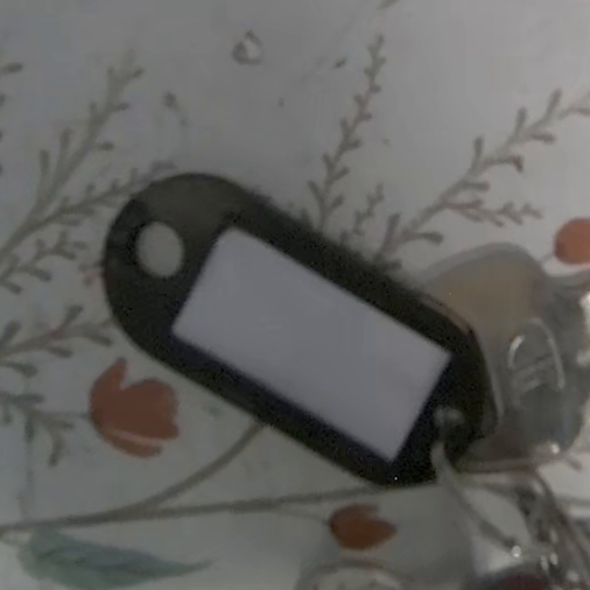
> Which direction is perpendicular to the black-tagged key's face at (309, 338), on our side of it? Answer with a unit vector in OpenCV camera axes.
(-0.16, 0.26, -0.95)
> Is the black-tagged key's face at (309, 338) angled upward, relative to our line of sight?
no
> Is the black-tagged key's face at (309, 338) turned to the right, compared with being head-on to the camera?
no
